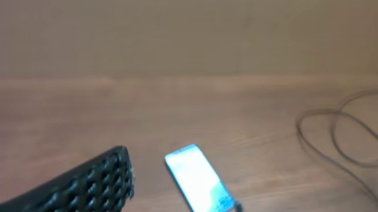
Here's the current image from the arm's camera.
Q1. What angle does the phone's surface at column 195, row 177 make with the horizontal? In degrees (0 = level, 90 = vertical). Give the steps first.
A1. Normal (right, down, forward): x=0.06, y=-0.72, z=-0.69
Up: x=0.07, y=-0.73, z=-0.68
Result: 1°

